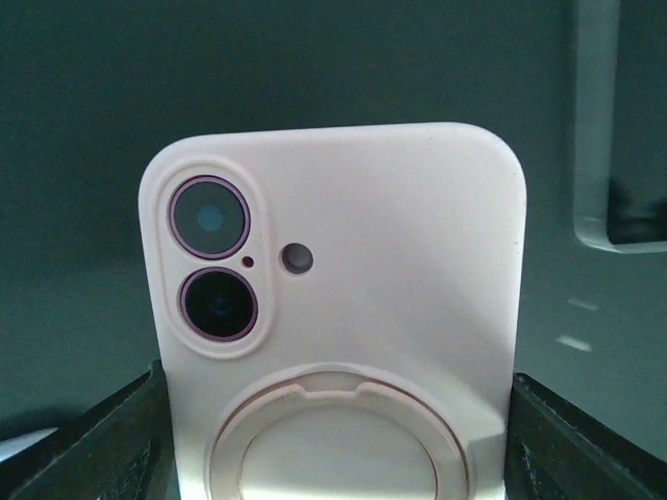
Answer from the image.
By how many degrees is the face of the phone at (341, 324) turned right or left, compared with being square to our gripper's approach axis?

2° left

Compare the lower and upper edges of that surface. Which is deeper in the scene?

Lower

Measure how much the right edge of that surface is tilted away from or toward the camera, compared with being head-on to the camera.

2° toward

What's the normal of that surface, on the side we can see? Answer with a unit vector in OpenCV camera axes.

[-0.04, 0.16, -0.99]

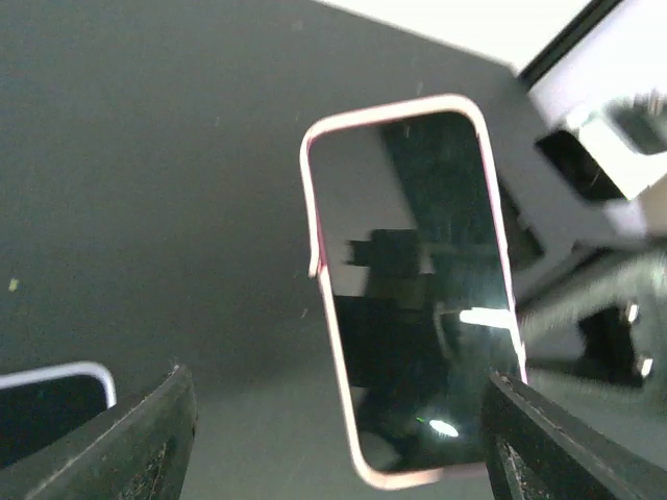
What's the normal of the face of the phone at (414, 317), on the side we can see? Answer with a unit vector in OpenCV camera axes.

[-0.06, -0.03, -1.00]

